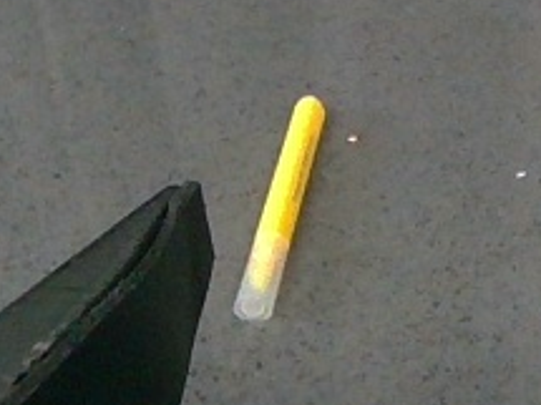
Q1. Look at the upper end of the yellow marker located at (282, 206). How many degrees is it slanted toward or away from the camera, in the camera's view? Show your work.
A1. Ends: upper (314, 97); lower (250, 321)
Axis, lower to upper (right, down, forward): [0.20, -0.72, 0.66]
Result: 42° away

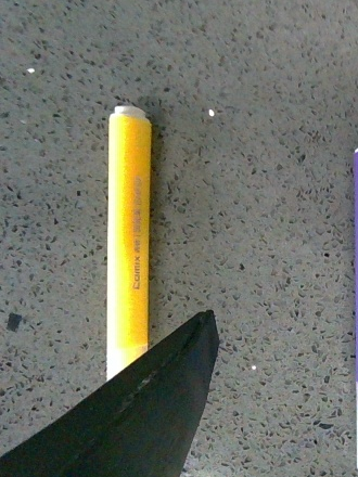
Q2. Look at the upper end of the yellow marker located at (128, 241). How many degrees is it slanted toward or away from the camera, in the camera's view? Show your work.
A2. Ends: upper (129, 106); lower (128, 376)
Axis, lower to upper (right, down, forward): [0.00, -1.00, 0.03]
Result: 1° away

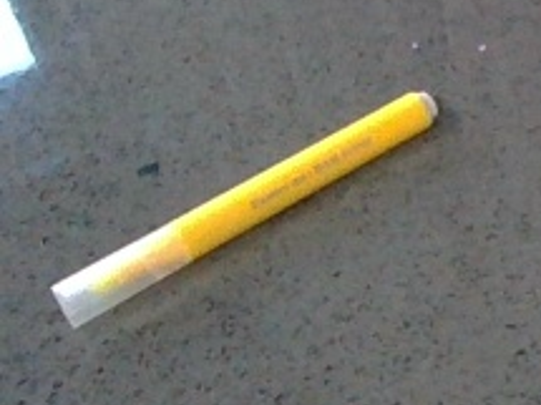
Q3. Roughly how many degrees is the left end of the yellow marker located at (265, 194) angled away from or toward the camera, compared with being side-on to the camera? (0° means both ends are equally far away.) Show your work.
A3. Ends: left (62, 309); right (432, 99)
Axis, right to left (right, down, forward): [-0.85, 0.49, -0.19]
Result: 11° toward

